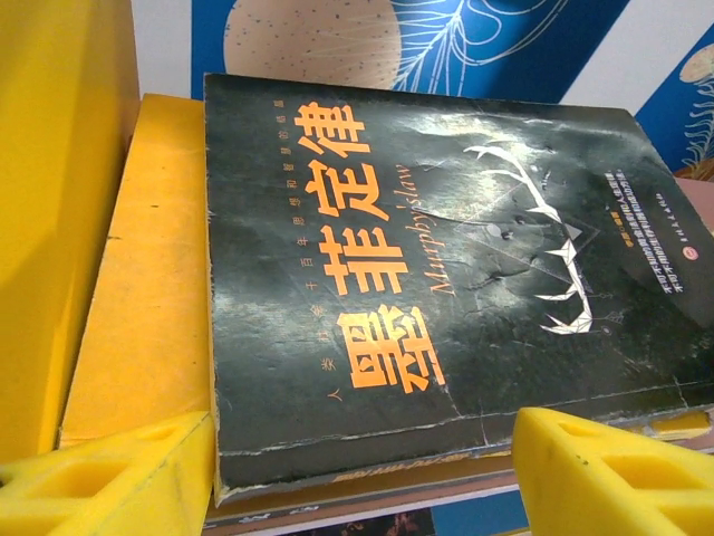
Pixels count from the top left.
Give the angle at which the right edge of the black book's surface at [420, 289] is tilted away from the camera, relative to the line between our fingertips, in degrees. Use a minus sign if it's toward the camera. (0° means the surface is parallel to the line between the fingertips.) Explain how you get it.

Normal (right, down, forward): x=0.25, y=-0.58, z=-0.77
Line between the fingertips: x=1.00, y=-0.02, z=-0.02
Result: 16

